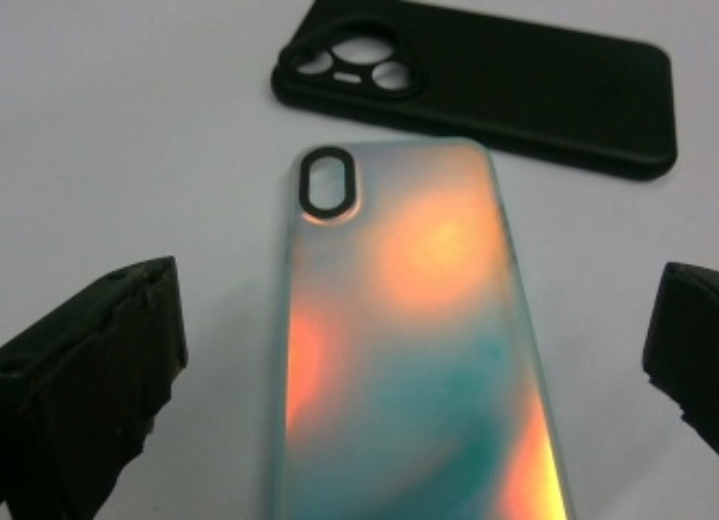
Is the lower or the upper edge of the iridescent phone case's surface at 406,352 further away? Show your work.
Normal (right, down, forward): (0.00, -0.50, -0.87)
Result: Upper
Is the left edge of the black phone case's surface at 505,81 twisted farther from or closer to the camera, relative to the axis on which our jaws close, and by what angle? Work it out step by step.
Normal (right, down, forward): (0.00, -0.49, -0.87)
Line between the fingertips: (1.00, 0.00, -0.02)
Result: Closer by 1°
